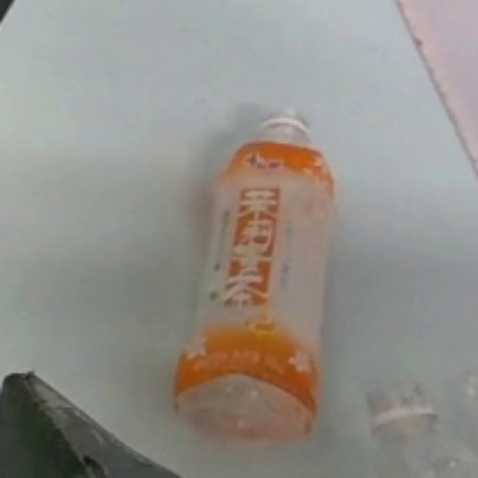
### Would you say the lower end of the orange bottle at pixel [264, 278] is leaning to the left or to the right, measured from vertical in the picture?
to the left

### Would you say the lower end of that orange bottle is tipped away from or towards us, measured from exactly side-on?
towards us

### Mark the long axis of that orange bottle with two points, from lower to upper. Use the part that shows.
[238, 439] and [290, 115]

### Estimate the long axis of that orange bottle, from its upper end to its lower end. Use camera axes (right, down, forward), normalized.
x=-0.12, y=0.74, z=-0.66

